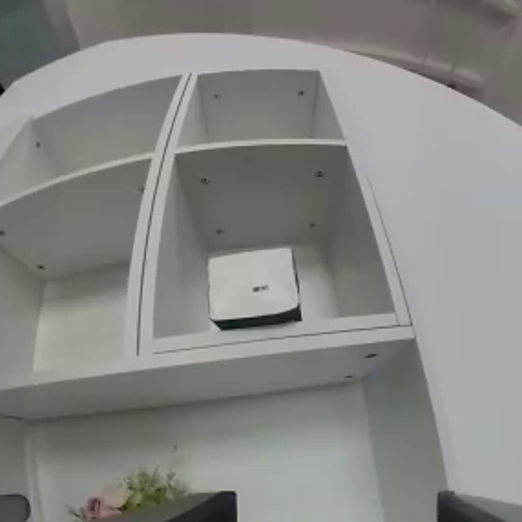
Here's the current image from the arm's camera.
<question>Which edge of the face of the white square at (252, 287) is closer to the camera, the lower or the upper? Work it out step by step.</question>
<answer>Normal (right, down, forward): [-0.19, -0.53, -0.82]
Result: The lower edge</answer>
